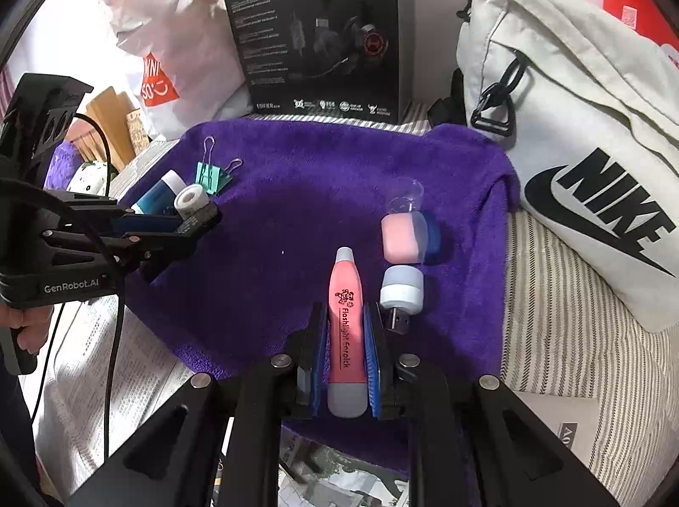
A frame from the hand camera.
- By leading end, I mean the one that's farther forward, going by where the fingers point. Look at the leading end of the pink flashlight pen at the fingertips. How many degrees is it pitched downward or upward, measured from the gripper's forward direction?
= up by 32 degrees
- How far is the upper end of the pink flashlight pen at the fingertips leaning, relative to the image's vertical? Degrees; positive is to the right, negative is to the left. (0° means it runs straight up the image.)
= -2
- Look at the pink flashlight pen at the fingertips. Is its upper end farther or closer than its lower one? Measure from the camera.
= farther
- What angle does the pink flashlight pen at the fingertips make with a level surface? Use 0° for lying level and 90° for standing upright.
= 8 degrees
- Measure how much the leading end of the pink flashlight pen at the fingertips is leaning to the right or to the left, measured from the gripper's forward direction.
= left by 2 degrees
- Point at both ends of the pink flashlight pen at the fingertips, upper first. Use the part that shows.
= (x=343, y=247) and (x=350, y=418)
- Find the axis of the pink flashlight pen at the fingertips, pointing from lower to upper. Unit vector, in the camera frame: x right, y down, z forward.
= x=-0.02, y=-0.75, z=0.66
